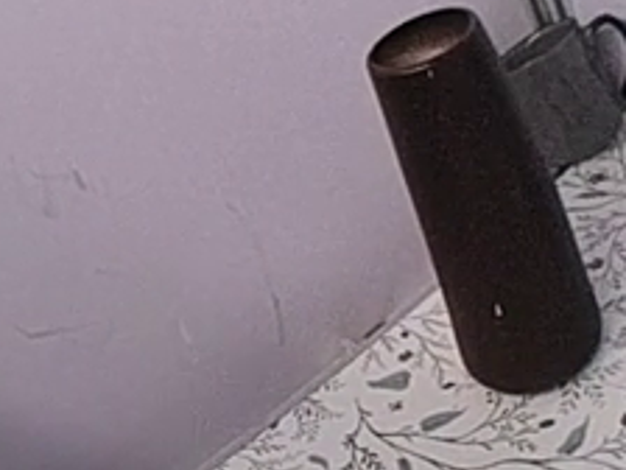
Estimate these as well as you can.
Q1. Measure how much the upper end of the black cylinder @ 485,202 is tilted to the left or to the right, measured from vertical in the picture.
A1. left by 18°

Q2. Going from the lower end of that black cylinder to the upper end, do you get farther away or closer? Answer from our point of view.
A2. closer

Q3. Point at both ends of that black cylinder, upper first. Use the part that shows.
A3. 416,18 and 536,392

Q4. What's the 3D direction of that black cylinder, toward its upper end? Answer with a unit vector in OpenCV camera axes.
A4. [-0.36, -0.84, -0.41]

